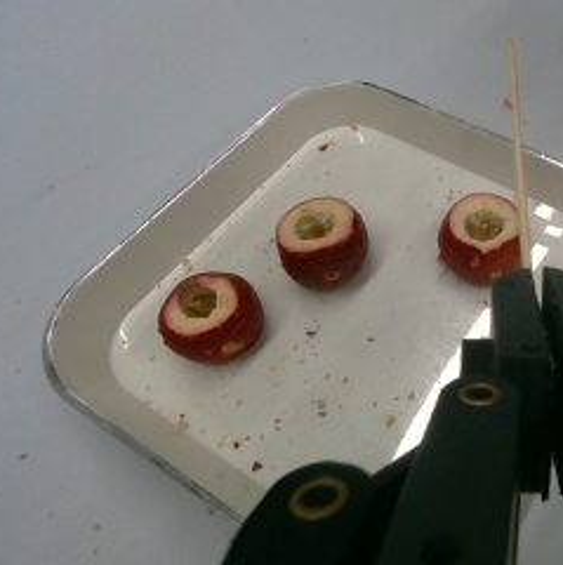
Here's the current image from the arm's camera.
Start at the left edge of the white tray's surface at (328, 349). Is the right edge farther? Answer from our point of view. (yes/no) No
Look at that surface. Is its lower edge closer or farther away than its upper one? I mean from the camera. Closer
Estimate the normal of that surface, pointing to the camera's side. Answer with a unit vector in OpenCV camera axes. x=-0.30, y=-0.51, z=-0.81
